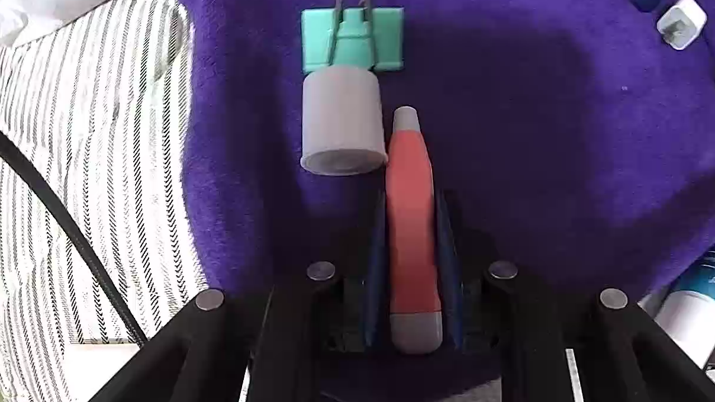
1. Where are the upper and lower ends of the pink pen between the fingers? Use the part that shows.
(409, 106) and (415, 354)
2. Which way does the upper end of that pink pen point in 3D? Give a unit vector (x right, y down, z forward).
[0.03, -0.96, 0.27]
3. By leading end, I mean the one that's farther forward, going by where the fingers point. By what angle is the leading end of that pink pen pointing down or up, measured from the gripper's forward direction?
Up by 44°
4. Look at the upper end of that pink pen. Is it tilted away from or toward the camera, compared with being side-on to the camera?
Away
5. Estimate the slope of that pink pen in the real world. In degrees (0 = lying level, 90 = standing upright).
4°
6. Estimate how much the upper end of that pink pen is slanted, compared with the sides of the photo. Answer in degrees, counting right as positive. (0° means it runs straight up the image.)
-2
